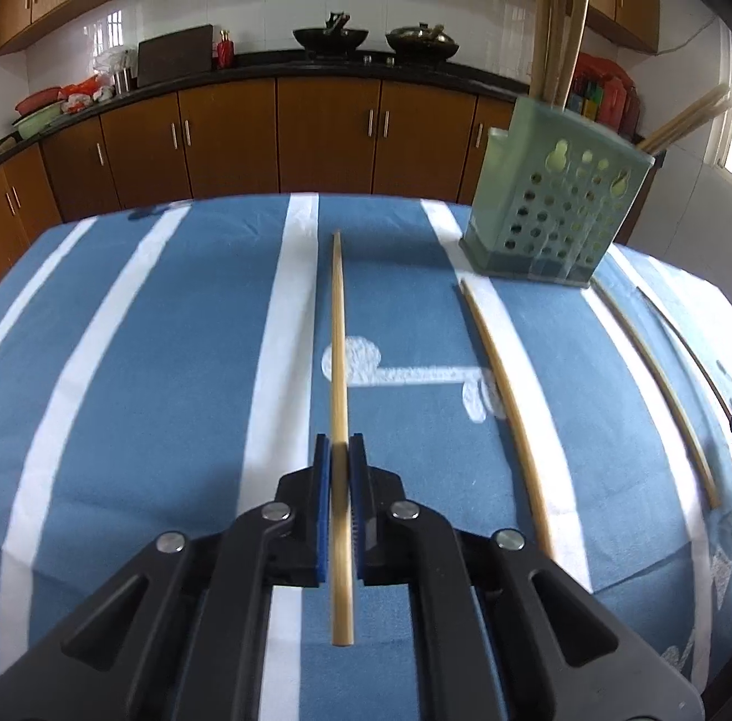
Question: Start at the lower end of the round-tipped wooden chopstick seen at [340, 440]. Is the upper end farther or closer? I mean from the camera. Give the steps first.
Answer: Ends: upper [336, 231]; lower [343, 645]
Axis, lower to upper (right, down, forward): x=-0.07, y=-0.69, z=0.72
Result: farther

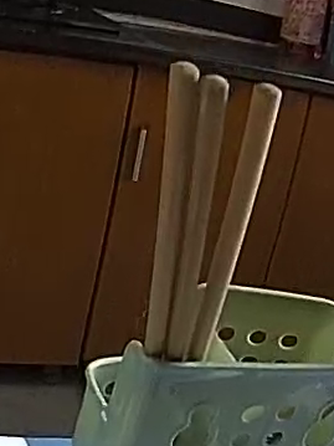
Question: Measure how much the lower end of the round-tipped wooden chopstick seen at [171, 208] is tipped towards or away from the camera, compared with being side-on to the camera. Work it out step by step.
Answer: Ends: lower [152, 355]; upper [183, 61]
Axis, upper to lower (right, down, forward): x=-0.08, y=0.71, z=0.70
Result: away by 45°

